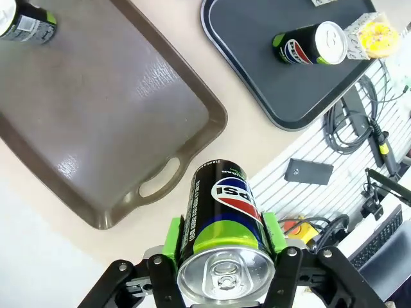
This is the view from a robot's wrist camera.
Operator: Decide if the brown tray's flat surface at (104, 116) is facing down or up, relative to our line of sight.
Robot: Down
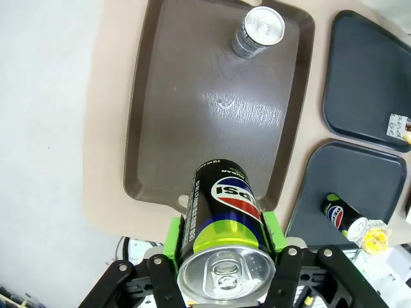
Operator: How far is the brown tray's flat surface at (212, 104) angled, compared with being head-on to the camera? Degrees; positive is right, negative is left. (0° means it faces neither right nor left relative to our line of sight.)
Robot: 4
